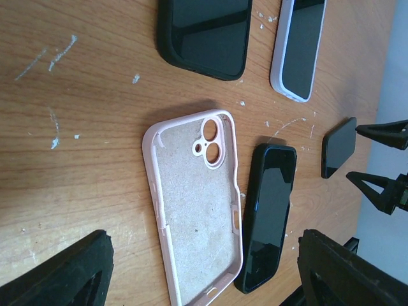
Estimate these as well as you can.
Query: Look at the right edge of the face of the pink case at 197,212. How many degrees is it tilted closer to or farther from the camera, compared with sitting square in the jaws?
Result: Farther by 46 deg
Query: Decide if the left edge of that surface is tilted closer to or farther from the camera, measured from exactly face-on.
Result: Closer
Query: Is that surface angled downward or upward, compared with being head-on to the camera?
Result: Down
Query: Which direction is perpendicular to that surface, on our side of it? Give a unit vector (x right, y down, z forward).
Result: x=0.72, y=0.14, z=-0.68
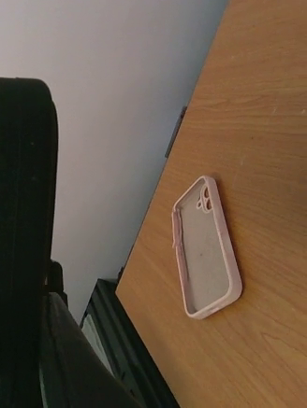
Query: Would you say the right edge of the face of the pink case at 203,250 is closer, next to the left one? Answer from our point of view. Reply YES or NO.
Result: YES
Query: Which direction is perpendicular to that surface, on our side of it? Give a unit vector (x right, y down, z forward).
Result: x=-0.88, y=-0.24, z=-0.40
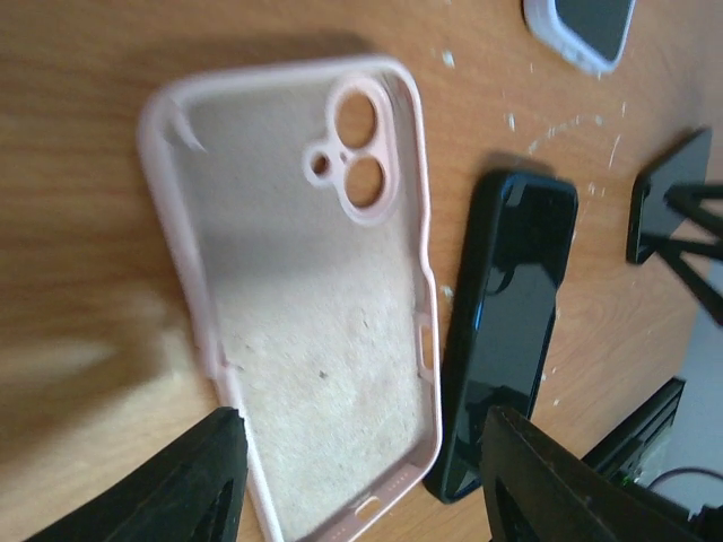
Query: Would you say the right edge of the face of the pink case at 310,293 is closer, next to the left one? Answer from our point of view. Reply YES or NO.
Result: NO
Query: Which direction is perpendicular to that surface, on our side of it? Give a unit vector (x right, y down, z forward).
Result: x=0.65, y=0.22, z=-0.73
